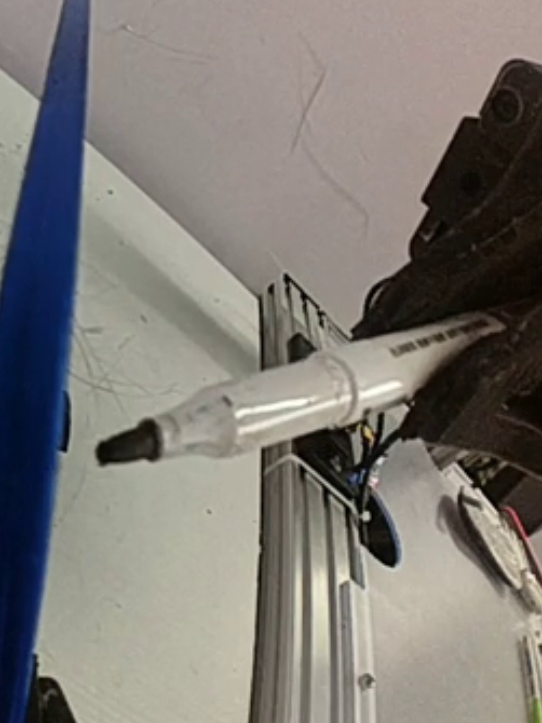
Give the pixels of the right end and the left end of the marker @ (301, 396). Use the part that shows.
(503, 321) and (97, 462)
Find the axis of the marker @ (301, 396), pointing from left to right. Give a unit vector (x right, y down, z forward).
[0.73, -0.21, 0.65]
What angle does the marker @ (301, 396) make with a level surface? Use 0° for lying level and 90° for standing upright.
26°.
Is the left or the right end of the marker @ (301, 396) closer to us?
Left.
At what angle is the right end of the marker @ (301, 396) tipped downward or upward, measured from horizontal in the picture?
Up by 19°.
